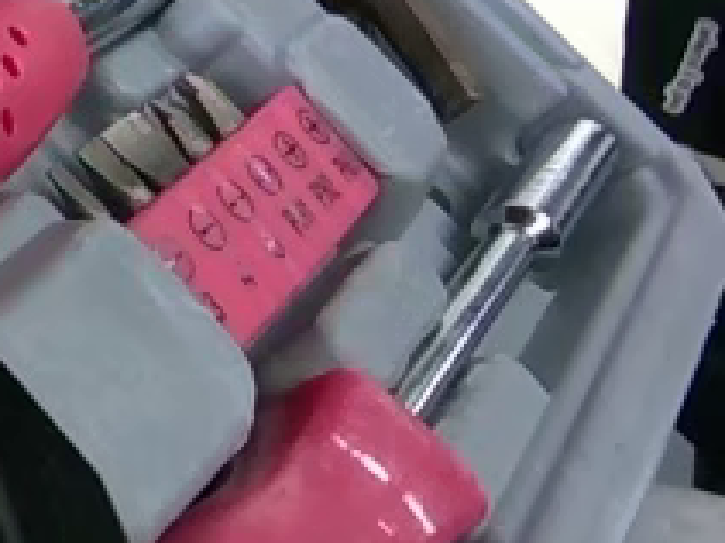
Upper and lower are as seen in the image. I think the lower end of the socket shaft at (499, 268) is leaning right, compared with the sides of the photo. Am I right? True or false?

false

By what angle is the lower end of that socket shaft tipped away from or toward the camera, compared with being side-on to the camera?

toward the camera by 55°

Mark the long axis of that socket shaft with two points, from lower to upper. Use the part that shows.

(406, 408) and (595, 123)

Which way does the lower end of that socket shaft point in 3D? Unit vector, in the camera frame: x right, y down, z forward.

x=-0.36, y=0.51, z=-0.78

